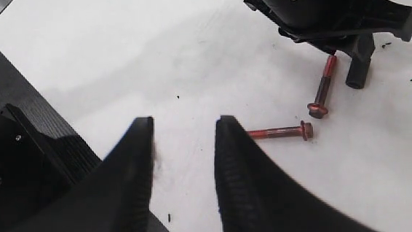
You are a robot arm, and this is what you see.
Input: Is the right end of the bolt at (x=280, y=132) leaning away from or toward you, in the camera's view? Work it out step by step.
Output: Ends: right (x=313, y=130); left (x=248, y=135)
Axis, left to right (right, down, forward): x=0.93, y=-0.11, z=-0.36
Result: toward me
